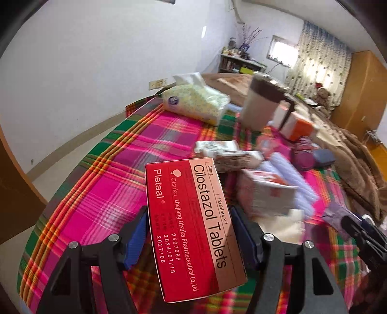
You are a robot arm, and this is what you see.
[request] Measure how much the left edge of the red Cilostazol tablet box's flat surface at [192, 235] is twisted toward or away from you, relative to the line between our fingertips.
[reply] 5 deg toward
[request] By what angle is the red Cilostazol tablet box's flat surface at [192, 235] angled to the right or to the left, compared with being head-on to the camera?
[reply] 6 deg right
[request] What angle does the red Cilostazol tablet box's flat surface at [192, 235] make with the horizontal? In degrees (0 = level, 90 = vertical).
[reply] 10 deg
